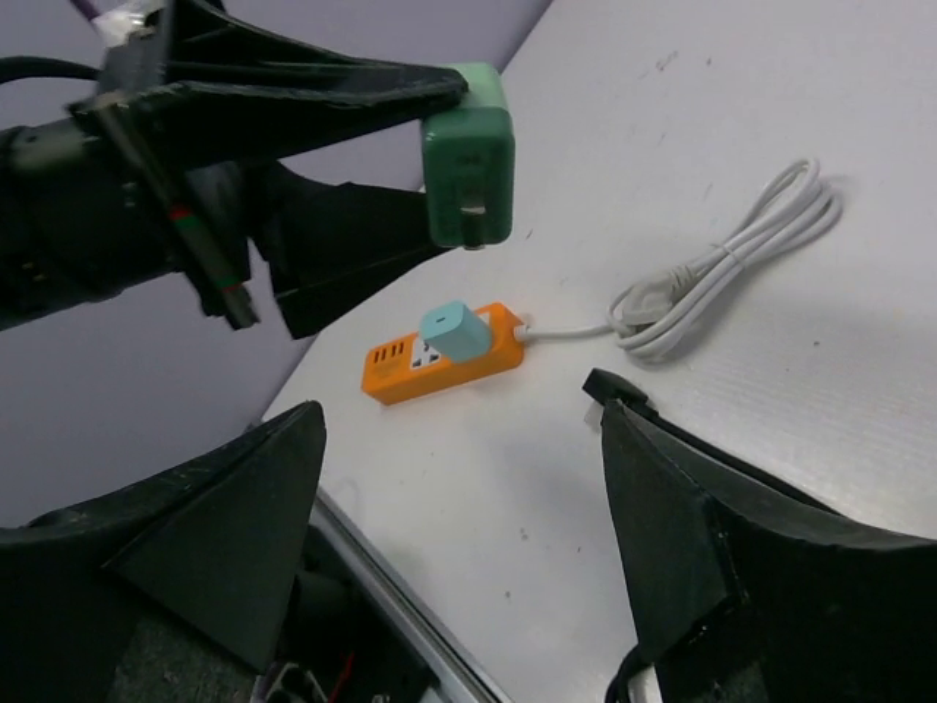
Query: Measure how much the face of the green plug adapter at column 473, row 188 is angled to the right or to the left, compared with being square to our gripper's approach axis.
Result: 5 degrees right
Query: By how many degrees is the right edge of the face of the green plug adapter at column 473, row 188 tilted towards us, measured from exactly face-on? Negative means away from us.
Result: -4
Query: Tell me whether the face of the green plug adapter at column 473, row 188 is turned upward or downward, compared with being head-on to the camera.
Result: down
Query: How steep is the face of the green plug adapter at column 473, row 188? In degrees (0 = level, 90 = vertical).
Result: 86 degrees
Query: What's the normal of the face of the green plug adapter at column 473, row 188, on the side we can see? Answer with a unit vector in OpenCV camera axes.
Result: [0.06, 0.73, -0.68]
